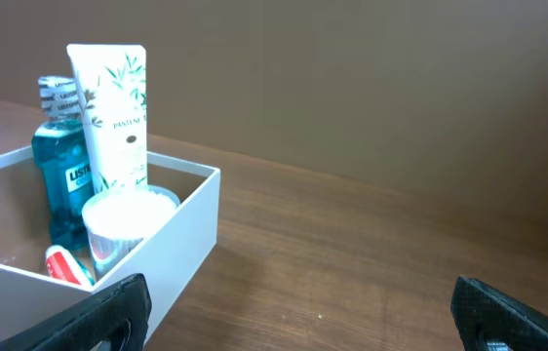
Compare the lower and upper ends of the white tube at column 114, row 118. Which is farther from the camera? Lower.
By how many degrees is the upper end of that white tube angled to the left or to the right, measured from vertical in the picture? Left by 8°.
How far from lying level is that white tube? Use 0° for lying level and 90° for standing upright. 84°.
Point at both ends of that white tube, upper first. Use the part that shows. column 103, row 42 and column 124, row 189
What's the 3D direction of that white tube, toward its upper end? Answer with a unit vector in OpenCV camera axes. [0.04, -0.92, -0.38]
